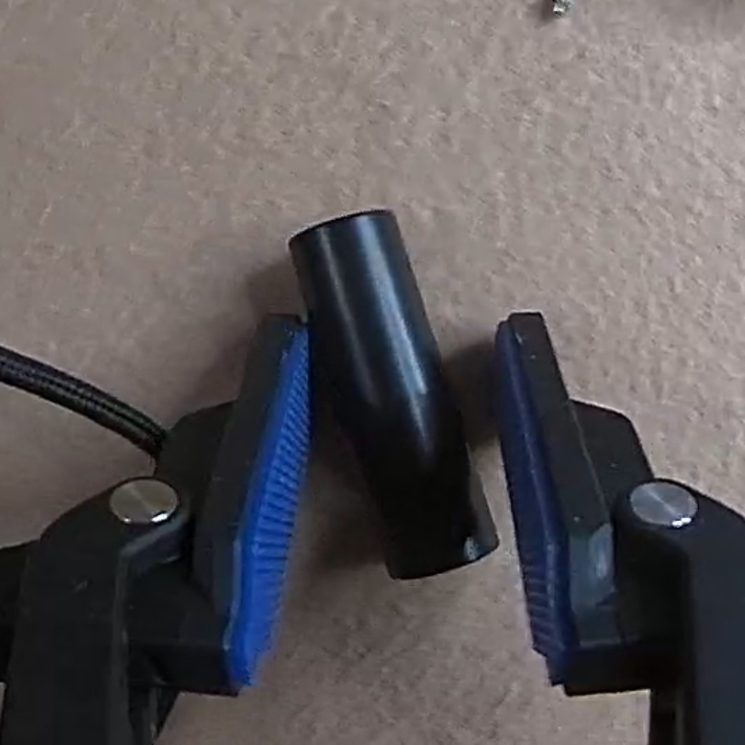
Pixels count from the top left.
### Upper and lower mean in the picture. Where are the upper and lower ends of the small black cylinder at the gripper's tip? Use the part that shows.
(x=332, y=219) and (x=452, y=569)

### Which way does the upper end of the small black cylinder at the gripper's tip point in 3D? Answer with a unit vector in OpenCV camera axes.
[-0.31, -0.95, -0.04]

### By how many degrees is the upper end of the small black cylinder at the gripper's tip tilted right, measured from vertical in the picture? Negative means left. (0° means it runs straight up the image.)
-19

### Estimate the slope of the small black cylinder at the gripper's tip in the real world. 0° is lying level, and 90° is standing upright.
3°

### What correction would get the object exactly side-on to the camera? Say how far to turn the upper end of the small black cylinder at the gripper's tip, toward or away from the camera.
turn it 5° away from the camera

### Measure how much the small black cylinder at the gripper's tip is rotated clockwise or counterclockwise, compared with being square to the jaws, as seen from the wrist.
21° counterclockwise

